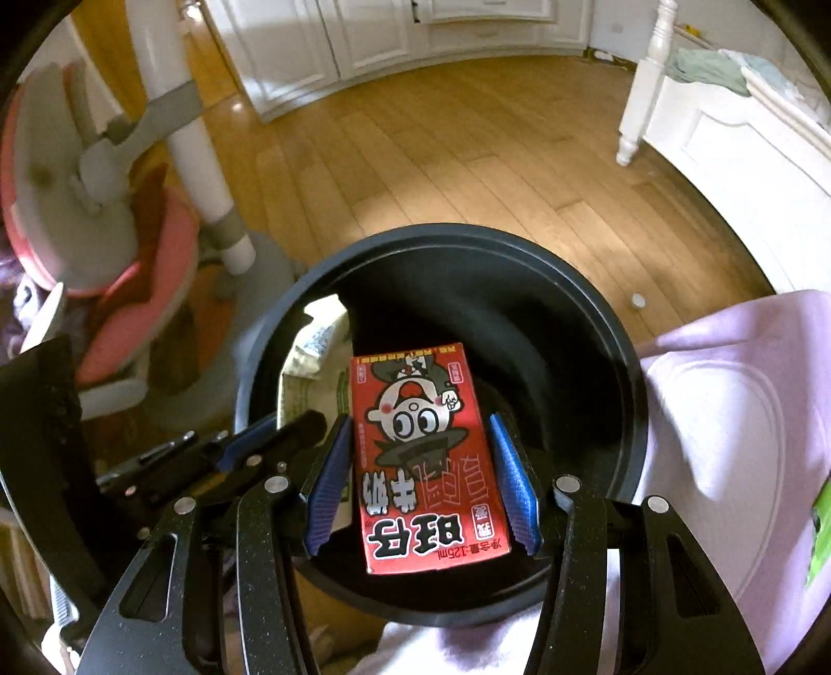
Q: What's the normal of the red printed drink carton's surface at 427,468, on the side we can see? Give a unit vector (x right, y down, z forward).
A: [-0.04, -0.53, -0.84]
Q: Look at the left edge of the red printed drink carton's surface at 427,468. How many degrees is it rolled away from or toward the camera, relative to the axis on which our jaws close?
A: Away by 2°.
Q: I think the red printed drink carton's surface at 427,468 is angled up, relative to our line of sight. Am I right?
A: Yes.
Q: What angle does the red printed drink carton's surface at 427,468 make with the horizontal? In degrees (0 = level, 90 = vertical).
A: 10°.
